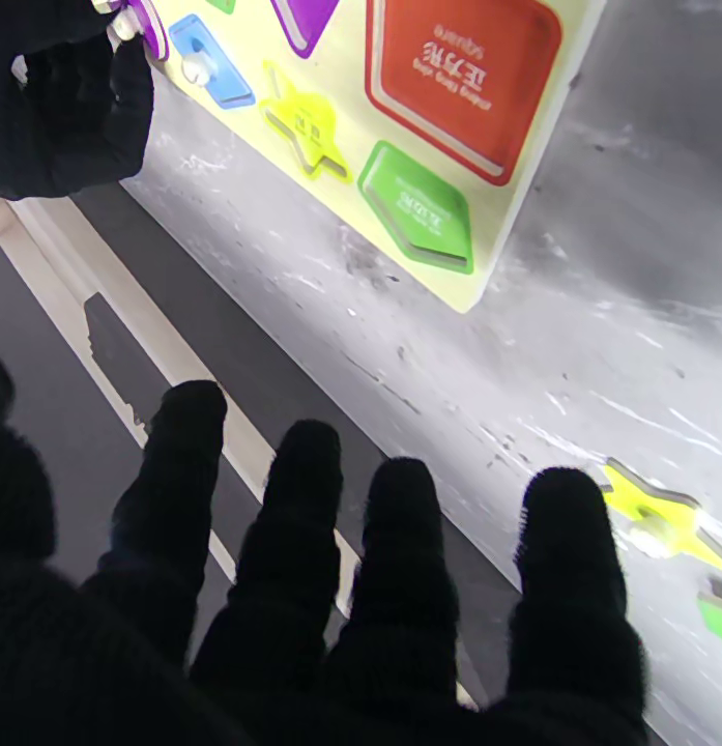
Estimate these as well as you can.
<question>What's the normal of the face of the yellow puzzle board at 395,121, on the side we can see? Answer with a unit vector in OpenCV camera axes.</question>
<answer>[-0.69, 0.64, -0.32]</answer>
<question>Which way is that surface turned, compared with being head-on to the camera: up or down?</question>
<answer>Down.</answer>
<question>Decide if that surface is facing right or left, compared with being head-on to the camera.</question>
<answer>Left.</answer>
